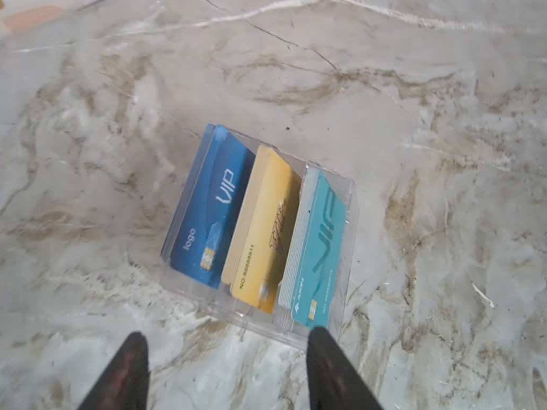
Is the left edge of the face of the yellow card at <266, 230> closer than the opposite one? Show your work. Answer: Normal (right, down, forward): x=0.67, y=-0.08, z=-0.73
Result: yes
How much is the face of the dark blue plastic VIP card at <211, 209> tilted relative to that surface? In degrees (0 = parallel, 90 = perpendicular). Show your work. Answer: Normal (right, down, forward): x=0.76, y=-0.01, z=-0.64
Other normal: x=0.67, y=-0.08, z=-0.73
Result: 8 deg
